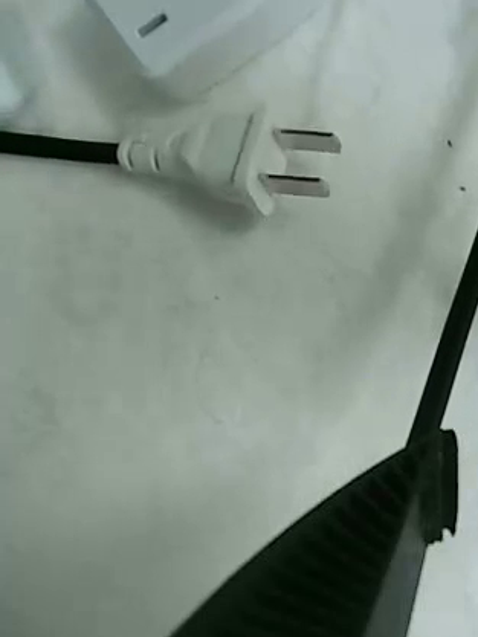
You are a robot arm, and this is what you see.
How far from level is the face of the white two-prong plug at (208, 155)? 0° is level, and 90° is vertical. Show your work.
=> Normal (right, down, forward): (-0.36, -0.10, -0.93)
Up: (-0.30, -0.03, -0.95)
Result: 6 degrees
